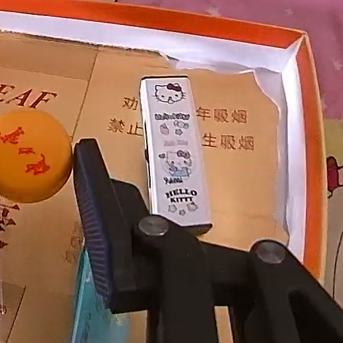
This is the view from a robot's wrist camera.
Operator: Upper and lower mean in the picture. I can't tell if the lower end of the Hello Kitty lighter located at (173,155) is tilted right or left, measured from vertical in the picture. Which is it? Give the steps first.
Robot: Ends: lower (183,236); upper (160,73)
Result: right
